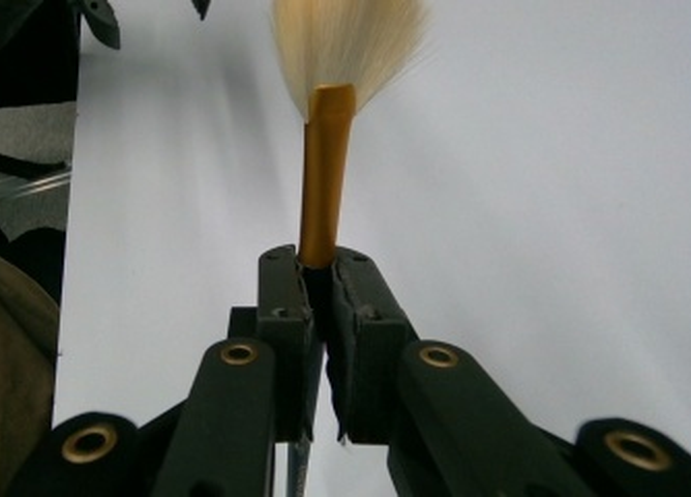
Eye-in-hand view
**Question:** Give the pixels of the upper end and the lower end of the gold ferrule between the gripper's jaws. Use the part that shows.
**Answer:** (330, 84) and (317, 268)

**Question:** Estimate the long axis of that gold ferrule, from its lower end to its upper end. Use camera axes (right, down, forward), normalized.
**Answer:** [0.09, -0.81, -0.58]

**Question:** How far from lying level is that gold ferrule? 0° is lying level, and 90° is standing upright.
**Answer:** 66°

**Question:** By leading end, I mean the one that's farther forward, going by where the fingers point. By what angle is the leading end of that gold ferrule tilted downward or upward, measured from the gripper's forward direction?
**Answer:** Downward by 72°

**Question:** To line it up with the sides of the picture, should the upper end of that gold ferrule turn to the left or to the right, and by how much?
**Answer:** Turn it to the left by 4°

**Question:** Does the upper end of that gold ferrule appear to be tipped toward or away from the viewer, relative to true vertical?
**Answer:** Away from the viewer

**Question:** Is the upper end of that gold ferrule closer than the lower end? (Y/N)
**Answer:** Y

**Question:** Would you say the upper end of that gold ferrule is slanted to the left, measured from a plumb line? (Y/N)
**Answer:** N

